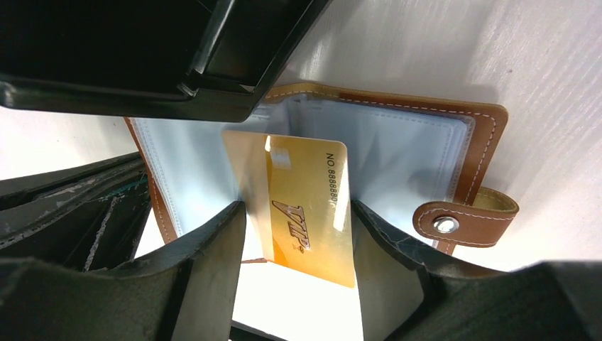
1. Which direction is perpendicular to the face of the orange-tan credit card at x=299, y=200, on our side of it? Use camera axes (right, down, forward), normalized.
x=-0.36, y=0.51, z=-0.78
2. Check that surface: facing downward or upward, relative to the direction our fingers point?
Up.
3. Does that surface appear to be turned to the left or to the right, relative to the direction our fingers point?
Left.
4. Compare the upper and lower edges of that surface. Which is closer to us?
Upper.
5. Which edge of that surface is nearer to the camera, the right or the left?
Right.
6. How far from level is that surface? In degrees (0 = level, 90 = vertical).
7°.
